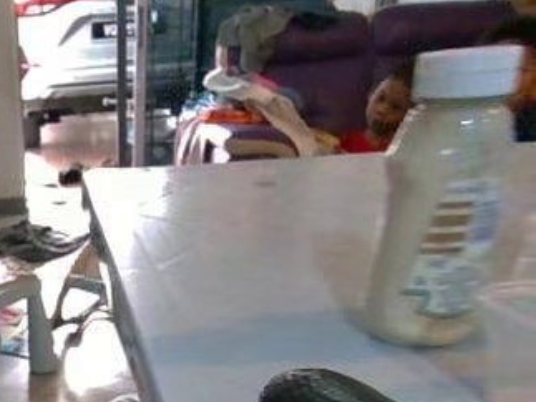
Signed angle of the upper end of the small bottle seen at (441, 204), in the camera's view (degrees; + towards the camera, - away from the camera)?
7
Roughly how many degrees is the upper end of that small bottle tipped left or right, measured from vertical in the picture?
right by 9 degrees
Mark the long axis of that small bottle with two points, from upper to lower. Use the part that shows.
(467, 48) and (418, 345)
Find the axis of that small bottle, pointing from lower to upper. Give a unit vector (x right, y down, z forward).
(0.03, -0.99, -0.12)
